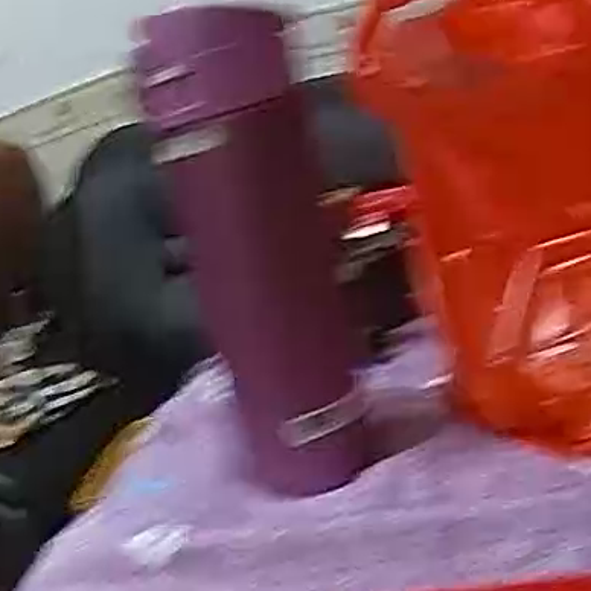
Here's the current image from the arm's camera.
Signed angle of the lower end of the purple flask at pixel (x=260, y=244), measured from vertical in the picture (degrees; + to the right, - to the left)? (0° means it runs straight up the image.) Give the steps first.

Ends: lower (x=328, y=490); upper (x=204, y=0)
Result: 14

